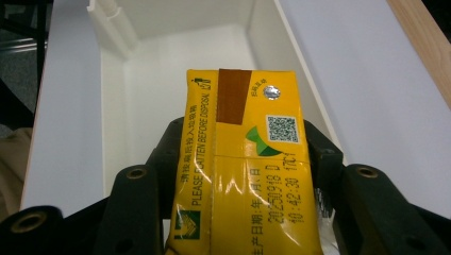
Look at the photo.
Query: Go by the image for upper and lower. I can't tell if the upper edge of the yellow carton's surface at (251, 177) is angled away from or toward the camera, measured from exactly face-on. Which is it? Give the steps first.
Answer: Normal (right, down, forward): [0.01, -0.43, -0.90]
Result: away
